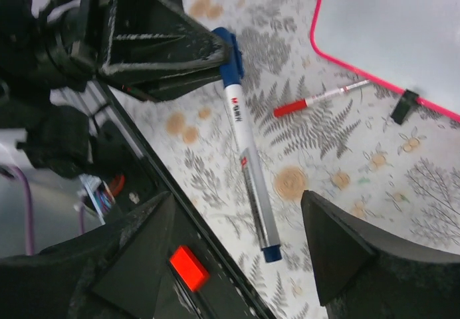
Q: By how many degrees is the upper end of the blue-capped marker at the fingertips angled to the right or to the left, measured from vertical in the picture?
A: 13° left
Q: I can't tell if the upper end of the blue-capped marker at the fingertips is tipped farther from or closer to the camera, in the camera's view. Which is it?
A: Farther
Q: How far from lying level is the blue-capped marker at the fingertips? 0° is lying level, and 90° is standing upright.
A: 5°
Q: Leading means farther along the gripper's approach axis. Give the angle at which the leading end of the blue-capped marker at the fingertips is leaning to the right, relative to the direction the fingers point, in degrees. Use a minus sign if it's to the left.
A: -12
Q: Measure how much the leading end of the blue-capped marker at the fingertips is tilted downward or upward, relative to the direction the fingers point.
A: 23° up
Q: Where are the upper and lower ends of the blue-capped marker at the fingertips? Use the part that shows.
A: (x=221, y=27) and (x=273, y=261)
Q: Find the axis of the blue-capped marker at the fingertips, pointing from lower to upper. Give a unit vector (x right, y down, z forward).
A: (-0.19, -0.93, 0.31)
